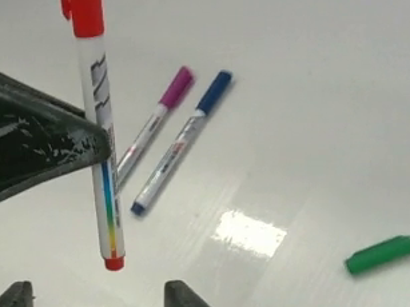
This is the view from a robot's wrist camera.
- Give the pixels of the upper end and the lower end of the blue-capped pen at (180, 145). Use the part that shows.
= (228, 71) and (135, 215)
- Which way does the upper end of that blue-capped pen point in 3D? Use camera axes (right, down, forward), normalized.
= x=0.49, y=-0.79, z=0.37
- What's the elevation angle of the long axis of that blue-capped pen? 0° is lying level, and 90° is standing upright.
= 1°
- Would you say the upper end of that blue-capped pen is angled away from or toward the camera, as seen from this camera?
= away
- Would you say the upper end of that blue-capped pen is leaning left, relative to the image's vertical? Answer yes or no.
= no
